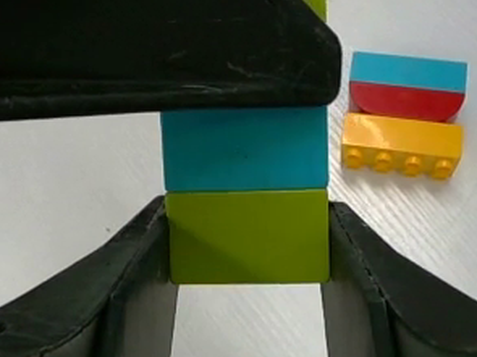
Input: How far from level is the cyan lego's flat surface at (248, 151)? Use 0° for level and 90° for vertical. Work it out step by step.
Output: Normal (right, down, forward): [-0.08, 0.24, -0.97]
Up: [-0.14, -0.31, -0.94]
Result: 32°
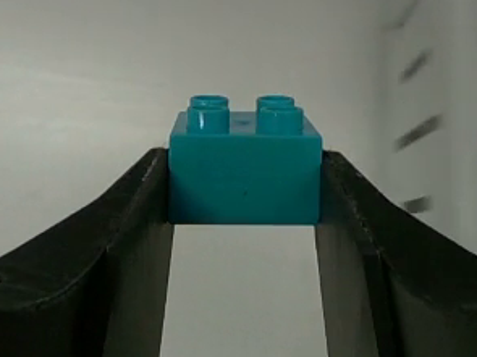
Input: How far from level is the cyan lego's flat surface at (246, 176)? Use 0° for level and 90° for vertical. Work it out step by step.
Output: Normal (right, down, forward): [0.01, 0.22, -0.98]
Up: [-0.02, -0.10, -0.99]
Result: 18°
